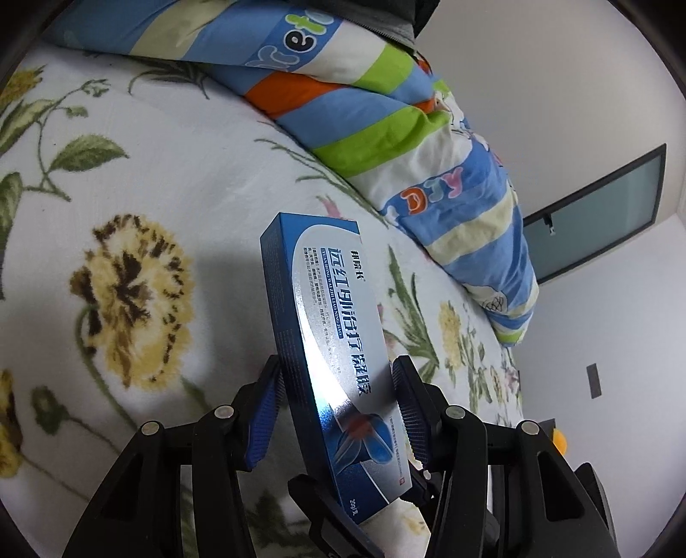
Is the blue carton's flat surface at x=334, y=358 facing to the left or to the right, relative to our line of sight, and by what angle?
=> right by 29 degrees
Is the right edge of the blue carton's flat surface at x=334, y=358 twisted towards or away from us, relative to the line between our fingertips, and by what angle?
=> away by 30 degrees
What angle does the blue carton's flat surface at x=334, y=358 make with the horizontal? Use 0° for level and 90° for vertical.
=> 16 degrees
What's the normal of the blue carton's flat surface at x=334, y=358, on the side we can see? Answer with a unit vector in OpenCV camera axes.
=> x=0.52, y=-0.29, z=-0.80
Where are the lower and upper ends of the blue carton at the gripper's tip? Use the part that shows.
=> x=376, y=518 and x=299, y=208
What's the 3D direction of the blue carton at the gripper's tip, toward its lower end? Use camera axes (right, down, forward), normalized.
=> x=0.24, y=0.95, z=-0.20
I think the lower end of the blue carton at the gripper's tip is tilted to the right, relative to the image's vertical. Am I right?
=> yes
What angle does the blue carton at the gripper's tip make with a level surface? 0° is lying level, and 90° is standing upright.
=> 5 degrees
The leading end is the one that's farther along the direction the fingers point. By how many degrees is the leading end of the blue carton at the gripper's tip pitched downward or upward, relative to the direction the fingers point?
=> up by 66 degrees
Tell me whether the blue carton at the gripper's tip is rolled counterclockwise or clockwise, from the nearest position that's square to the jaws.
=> CCW
